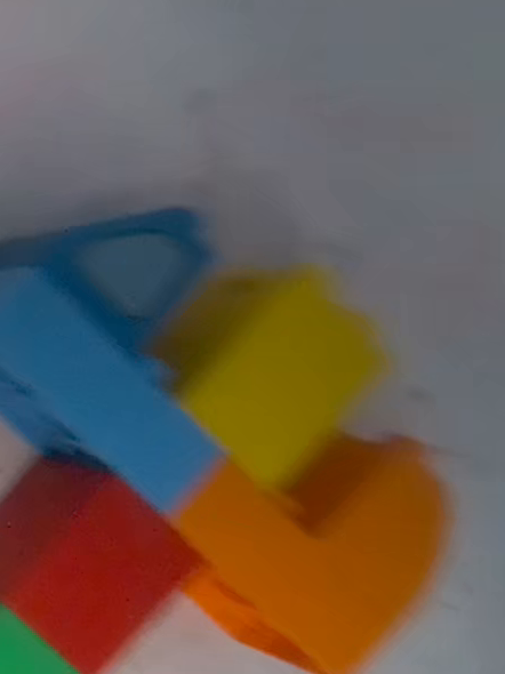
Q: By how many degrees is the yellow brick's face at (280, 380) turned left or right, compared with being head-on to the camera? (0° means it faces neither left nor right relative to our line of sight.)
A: 46 degrees right
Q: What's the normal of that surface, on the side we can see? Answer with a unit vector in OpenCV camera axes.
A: x=0.70, y=0.03, z=-0.71
